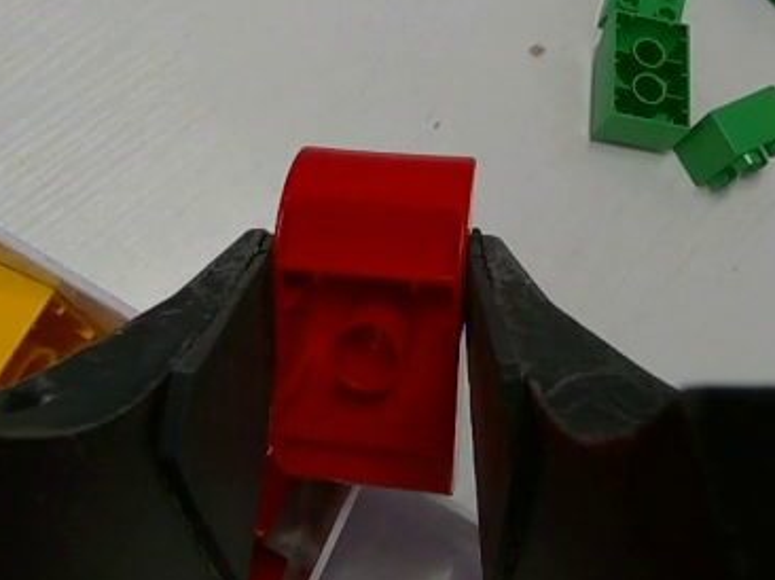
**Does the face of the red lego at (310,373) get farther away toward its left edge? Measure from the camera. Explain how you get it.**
Normal (right, down, forward): [-0.10, 0.13, -0.99]
Result: yes

